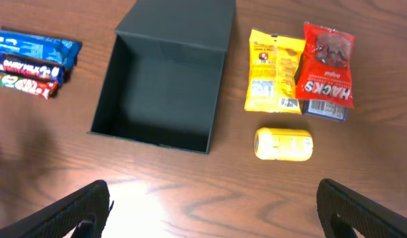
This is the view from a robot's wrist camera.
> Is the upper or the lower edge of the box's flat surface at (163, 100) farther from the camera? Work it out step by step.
Normal (right, down, forward): [-0.02, -0.16, -0.99]
Result: upper
